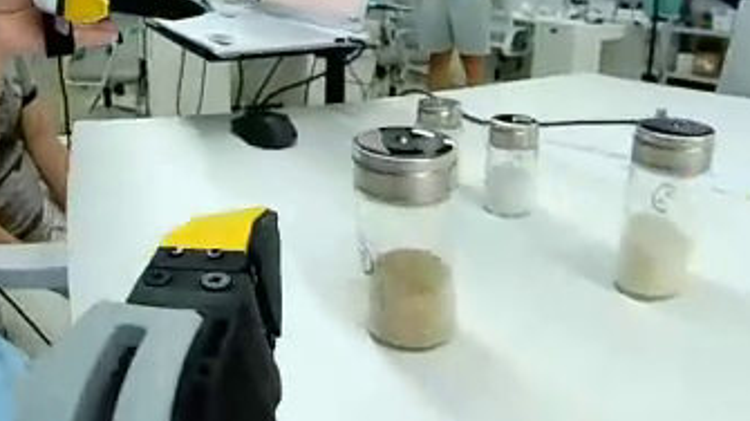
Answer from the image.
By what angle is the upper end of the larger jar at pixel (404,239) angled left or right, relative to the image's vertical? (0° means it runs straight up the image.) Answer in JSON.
{"direction": "left", "degrees": 5}
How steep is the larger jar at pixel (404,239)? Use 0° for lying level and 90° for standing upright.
88°
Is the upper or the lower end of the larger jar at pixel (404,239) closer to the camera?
The upper end
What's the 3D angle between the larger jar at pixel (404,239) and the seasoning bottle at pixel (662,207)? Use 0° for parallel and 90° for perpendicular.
1°
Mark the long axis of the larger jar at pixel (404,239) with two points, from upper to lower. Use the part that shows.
(398,128) and (417,348)
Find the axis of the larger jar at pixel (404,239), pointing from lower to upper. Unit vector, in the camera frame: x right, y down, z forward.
(-0.05, -0.88, -0.47)
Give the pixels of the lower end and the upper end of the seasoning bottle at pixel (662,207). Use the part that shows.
(648,300) and (672,113)
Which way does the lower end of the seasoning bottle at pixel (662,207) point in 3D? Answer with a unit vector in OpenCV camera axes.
(0.07, 0.88, 0.47)
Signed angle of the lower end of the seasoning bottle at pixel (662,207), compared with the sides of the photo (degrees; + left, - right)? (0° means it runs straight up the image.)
7
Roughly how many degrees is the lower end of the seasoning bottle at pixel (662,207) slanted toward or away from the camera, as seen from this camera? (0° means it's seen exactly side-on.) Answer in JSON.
{"direction": "away", "degrees": 28}
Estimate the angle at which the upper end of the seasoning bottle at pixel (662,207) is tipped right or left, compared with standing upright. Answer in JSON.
{"direction": "left", "degrees": 2}
